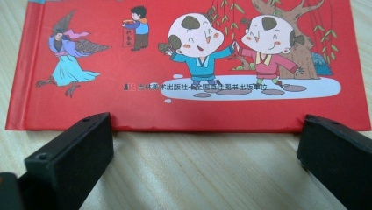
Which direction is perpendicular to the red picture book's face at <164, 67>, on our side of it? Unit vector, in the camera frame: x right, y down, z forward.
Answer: (-0.03, -0.29, -0.96)
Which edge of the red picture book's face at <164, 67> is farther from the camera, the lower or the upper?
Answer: Upper.
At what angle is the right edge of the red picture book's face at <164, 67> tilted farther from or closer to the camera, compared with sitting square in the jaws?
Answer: Closer by 2°.
